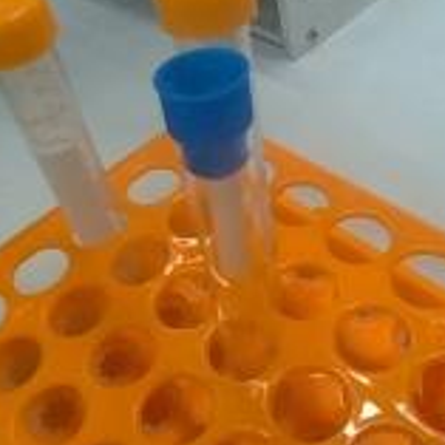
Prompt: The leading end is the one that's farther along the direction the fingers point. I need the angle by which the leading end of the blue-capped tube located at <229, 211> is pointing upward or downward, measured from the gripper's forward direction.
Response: 63° down

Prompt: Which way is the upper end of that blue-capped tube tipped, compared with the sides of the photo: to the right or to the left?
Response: left

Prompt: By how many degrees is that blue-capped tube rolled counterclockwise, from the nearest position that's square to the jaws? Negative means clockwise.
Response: 9

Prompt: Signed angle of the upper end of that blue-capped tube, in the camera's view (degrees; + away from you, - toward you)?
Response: -51

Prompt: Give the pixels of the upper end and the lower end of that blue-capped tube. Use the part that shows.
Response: <200, 49> and <260, 376>

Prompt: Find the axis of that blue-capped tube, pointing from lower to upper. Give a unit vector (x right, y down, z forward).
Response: (-0.13, -0.66, -0.74)

